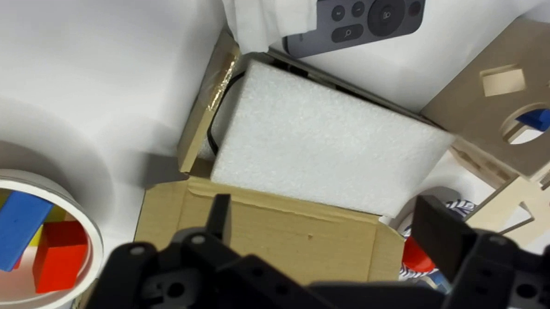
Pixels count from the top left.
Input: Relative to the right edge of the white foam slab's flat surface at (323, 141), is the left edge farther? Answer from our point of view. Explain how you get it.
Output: Normal (right, down, forward): [0.28, 0.46, -0.84]
Result: no
